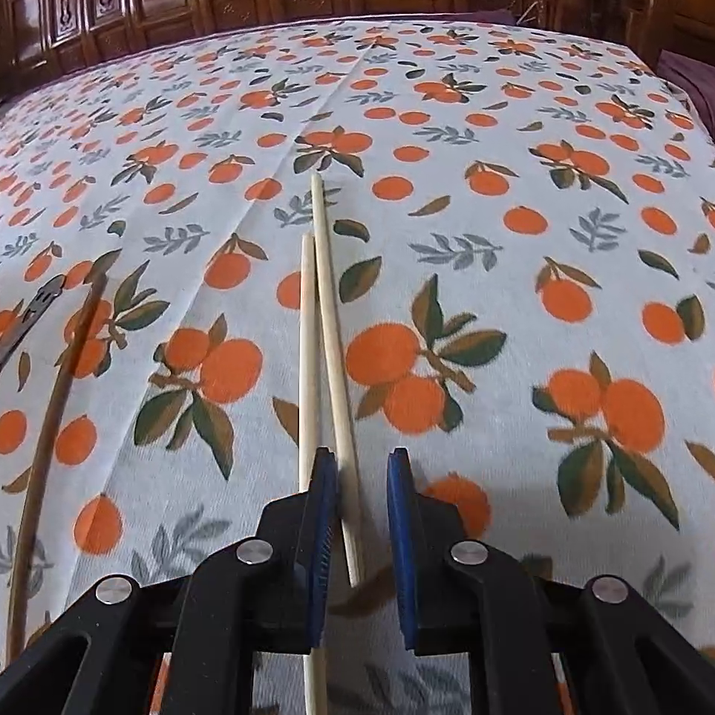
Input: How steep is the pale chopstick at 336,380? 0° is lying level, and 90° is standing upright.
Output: 1°.
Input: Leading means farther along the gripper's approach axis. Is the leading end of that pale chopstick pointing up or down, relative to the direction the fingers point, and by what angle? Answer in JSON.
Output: {"direction": "up", "degrees": 39}
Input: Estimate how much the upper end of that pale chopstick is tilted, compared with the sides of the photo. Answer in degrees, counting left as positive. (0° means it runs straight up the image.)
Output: 6
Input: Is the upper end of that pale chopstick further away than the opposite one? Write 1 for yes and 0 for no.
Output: 1
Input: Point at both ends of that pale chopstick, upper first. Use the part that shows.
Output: 315,173 and 361,586
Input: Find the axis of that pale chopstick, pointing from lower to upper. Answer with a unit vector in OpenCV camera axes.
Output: x=-0.12, y=-0.81, z=0.58
